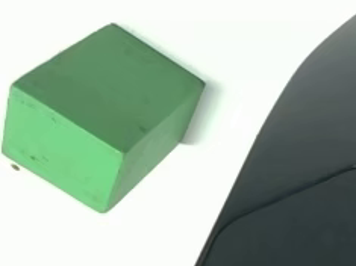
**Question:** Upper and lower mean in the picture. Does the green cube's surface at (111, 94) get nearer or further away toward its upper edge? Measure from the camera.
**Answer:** Further away.

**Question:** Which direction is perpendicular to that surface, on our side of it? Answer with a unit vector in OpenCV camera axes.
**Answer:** (0.17, -0.49, -0.85)

